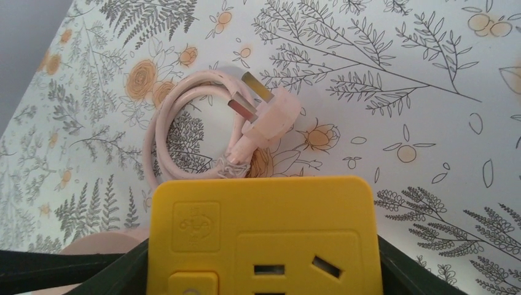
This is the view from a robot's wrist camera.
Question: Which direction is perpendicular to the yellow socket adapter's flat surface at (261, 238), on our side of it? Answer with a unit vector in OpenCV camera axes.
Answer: [-0.11, -0.10, -0.99]

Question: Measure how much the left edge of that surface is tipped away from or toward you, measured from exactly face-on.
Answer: 6° away.

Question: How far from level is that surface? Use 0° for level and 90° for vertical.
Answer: 21°.

